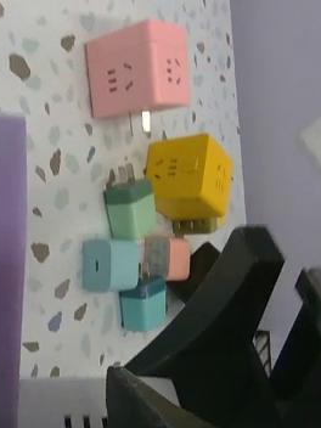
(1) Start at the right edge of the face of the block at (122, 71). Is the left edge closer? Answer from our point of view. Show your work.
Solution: Normal (right, down, forward): x=-0.46, y=0.17, z=-0.87
Result: no
